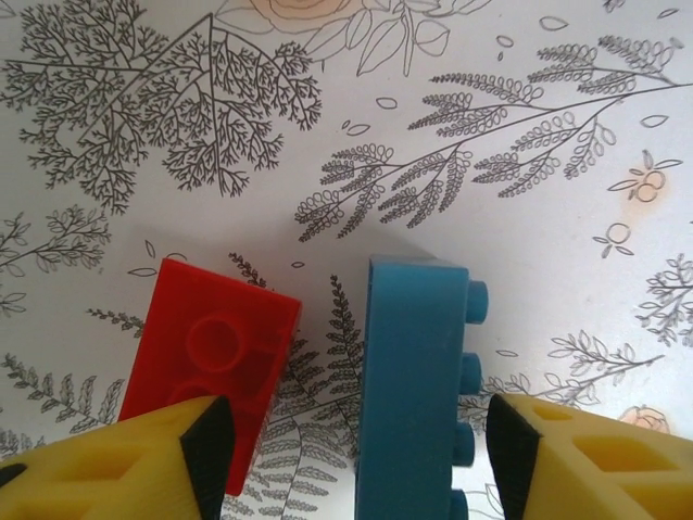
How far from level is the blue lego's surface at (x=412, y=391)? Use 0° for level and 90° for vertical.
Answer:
2°.
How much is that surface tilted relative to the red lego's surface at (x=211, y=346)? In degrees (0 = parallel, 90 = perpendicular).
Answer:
5°.
